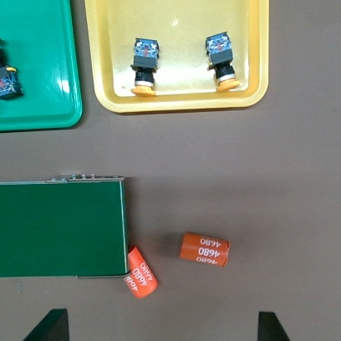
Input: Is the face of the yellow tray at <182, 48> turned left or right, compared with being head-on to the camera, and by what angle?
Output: 0°
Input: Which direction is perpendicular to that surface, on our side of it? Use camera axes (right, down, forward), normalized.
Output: (-0.03, 0.12, -0.99)
